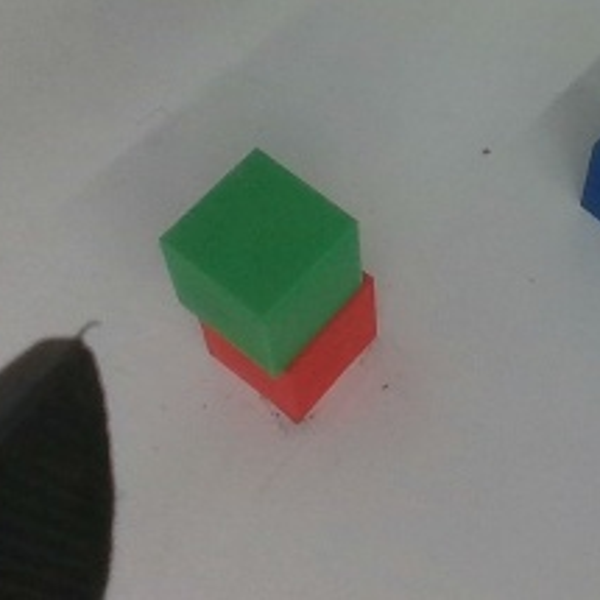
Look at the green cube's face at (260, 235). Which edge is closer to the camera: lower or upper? the lower edge
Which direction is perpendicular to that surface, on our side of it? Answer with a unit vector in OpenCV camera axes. [-0.09, -0.36, -0.93]
